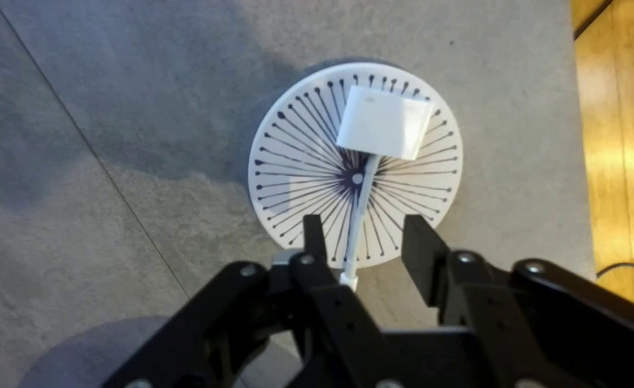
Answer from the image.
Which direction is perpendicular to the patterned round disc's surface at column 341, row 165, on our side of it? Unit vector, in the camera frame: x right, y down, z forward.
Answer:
[0.11, 0.39, -0.91]
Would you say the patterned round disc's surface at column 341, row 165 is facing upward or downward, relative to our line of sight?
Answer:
Downward
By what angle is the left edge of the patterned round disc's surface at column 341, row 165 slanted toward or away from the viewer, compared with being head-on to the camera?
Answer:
10° toward the viewer
